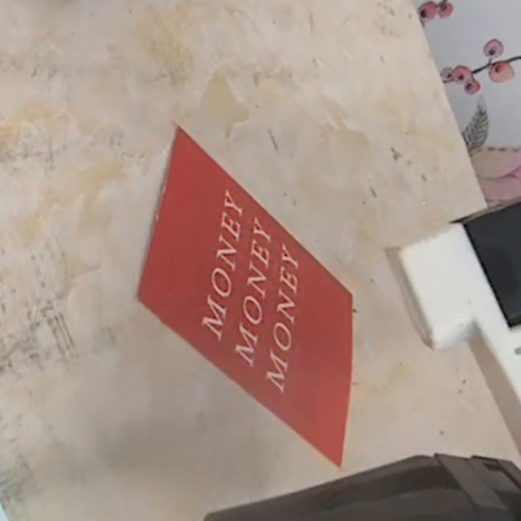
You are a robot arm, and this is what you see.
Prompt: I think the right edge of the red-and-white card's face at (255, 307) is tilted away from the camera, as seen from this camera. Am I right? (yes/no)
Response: yes

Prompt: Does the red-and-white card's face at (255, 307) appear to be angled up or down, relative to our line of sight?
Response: up

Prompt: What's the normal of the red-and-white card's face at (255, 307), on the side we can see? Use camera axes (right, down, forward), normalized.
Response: (0.79, -0.27, -0.55)

